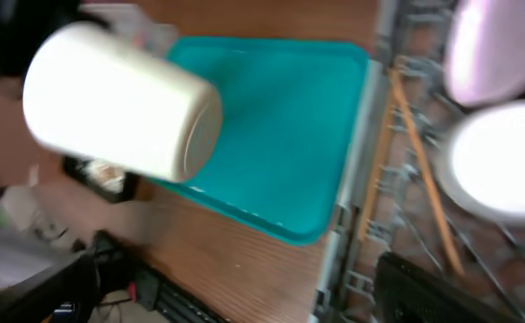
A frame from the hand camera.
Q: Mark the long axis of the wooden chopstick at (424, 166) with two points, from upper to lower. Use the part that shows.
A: (392, 69) and (459, 275)
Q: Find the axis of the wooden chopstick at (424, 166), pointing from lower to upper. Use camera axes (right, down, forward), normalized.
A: x=-0.17, y=-0.96, z=0.24
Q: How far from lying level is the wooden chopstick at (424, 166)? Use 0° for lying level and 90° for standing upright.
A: 3 degrees
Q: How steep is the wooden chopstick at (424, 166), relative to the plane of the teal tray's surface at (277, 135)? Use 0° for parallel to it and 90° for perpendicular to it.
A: 2 degrees
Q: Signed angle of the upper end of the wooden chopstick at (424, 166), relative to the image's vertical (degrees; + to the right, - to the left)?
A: -18
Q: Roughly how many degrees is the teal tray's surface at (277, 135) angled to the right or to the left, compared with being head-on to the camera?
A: to the left by 25 degrees
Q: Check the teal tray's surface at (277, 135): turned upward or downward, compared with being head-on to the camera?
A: upward
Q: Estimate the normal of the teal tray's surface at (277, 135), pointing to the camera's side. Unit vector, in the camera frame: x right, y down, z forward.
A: x=-0.47, y=-0.10, z=-0.88
